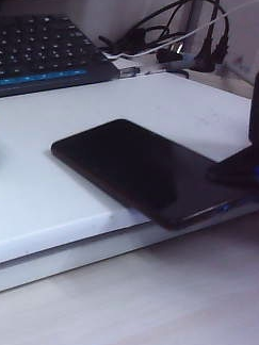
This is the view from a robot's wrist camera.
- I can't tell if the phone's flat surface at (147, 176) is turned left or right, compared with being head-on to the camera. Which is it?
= Right
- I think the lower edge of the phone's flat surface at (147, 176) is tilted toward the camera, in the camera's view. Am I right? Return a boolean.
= True
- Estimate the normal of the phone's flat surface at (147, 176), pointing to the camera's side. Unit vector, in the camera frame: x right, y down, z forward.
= x=0.17, y=-0.87, z=-0.46
